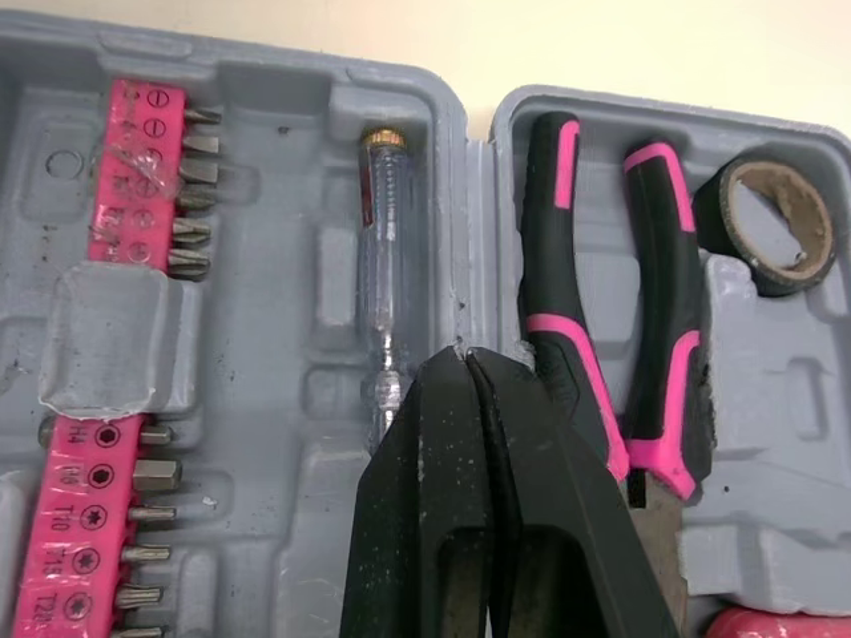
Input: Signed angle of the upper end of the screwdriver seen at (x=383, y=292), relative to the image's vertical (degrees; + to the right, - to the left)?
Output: 0
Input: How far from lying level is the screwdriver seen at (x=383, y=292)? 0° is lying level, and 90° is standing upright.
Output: 2°.
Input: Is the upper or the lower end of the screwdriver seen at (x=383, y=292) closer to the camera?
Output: The lower end.
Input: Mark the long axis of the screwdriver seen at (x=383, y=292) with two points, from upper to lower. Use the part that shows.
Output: (x=384, y=128) and (x=383, y=451)
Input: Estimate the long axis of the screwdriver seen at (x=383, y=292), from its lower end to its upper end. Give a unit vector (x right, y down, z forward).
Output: (-0.02, -0.97, 0.23)
